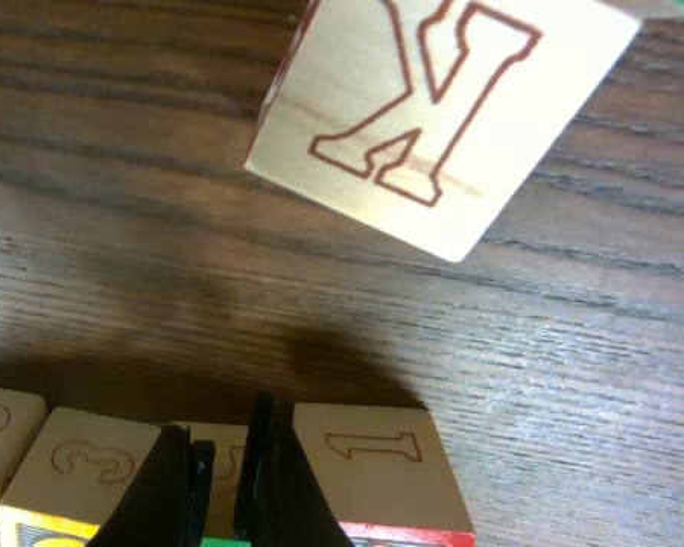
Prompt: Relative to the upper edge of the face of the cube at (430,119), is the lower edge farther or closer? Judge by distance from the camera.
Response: farther

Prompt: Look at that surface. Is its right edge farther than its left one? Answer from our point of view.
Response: yes

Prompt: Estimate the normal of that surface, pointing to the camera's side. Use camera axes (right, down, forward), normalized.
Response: (0.11, 0.44, -0.89)

